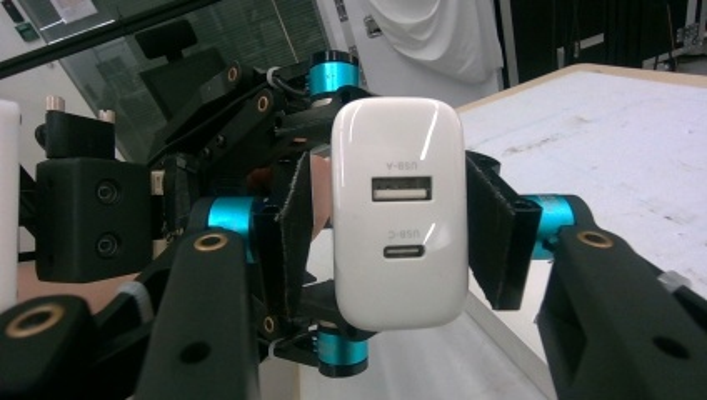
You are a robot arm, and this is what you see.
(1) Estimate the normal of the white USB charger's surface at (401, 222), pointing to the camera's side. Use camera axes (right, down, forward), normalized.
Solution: [0.01, -0.02, -1.00]
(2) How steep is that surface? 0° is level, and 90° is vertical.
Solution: 62 degrees
